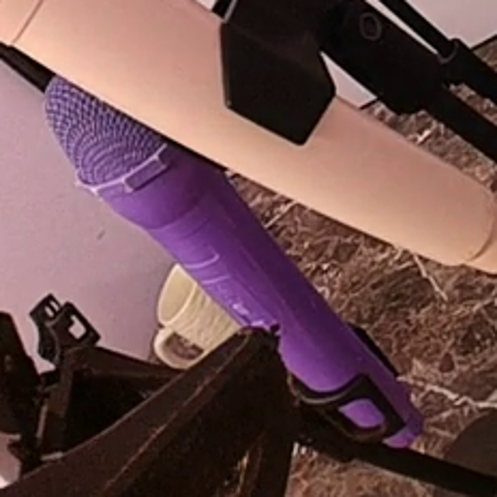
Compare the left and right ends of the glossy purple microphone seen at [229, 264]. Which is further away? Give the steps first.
Ends: left [53, 79]; right [426, 424]
Axis, right to left (right, down, forward): [-0.58, -0.55, -0.59]
Result: right
